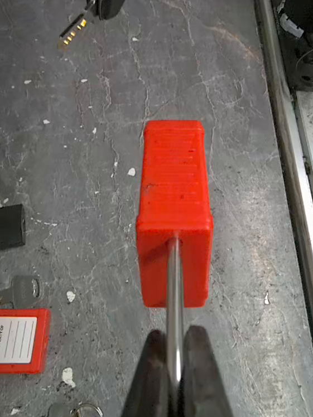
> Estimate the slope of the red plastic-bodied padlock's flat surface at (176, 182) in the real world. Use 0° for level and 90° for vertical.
24°
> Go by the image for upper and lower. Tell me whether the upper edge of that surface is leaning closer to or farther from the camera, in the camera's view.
farther
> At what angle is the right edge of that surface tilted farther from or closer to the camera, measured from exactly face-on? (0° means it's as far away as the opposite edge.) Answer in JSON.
{"direction": "closer", "degrees": 1}
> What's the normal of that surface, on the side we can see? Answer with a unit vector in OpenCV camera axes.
[-0.05, -0.69, -0.72]
